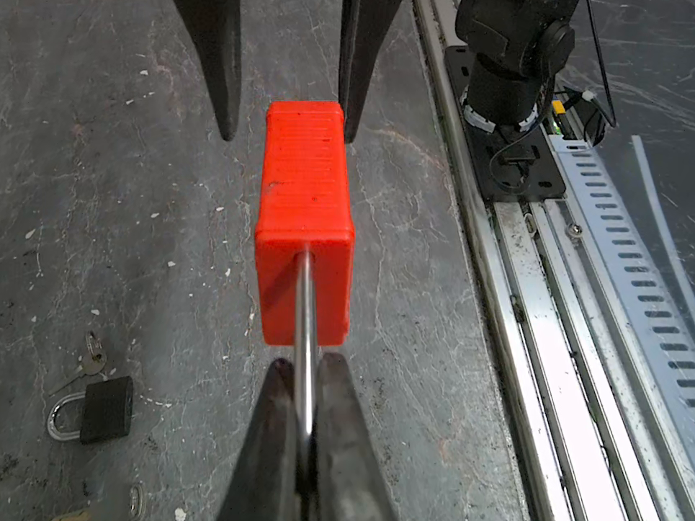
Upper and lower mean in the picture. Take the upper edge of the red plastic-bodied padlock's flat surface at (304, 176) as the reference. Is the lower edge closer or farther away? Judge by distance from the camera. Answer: Closer
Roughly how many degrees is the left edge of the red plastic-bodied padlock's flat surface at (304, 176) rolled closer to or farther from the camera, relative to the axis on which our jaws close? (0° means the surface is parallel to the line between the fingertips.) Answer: Farther by 1°
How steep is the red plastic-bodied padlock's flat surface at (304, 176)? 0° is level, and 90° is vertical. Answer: 8°
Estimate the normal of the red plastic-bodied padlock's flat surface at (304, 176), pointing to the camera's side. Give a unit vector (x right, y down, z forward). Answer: [0.05, -0.62, -0.78]
